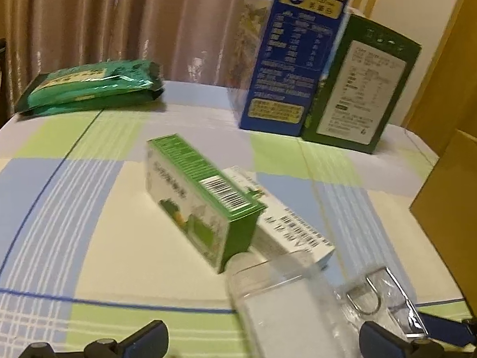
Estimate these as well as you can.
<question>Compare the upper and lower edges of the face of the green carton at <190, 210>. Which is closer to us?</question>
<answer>upper</answer>
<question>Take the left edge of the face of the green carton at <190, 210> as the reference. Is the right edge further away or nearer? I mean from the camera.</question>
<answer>nearer</answer>
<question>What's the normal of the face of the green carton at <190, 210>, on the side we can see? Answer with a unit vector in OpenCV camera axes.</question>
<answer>[-0.74, 0.25, -0.62]</answer>
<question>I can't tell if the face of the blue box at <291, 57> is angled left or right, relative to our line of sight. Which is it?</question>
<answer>right</answer>
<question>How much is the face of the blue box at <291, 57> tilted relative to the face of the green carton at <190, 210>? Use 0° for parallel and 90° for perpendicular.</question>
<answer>58°</answer>
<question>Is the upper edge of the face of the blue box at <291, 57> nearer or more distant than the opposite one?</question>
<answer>nearer</answer>
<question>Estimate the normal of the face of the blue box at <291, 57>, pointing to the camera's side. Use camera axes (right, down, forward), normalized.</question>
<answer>[0.14, 0.58, -0.80]</answer>
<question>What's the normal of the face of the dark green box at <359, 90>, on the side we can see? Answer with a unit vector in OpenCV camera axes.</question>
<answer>[0.11, 0.58, -0.81]</answer>
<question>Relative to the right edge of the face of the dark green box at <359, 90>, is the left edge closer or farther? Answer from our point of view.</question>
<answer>closer</answer>
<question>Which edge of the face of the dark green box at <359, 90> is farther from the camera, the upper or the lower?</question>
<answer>lower</answer>
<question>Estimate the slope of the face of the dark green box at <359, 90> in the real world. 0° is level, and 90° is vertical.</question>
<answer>89°</answer>
